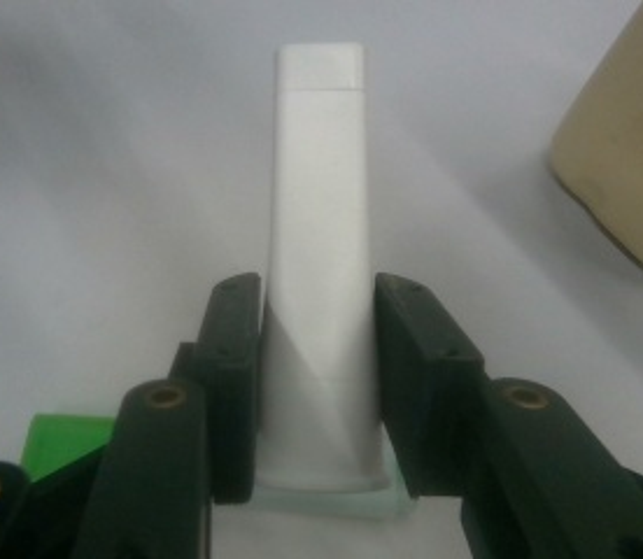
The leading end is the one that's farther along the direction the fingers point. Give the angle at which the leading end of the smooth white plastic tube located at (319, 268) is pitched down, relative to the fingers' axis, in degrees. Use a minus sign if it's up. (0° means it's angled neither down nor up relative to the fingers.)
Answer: -57
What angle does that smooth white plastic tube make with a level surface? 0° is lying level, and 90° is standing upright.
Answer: 12 degrees.
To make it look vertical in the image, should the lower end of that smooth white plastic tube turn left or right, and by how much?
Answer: Turn it left by 1 degree.
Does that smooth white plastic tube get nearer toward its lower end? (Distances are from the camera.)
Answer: Yep.
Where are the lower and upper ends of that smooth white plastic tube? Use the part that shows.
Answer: (322, 489) and (317, 44)
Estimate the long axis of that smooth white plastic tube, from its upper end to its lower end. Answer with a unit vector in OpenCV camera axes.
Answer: (0.01, 0.97, -0.26)
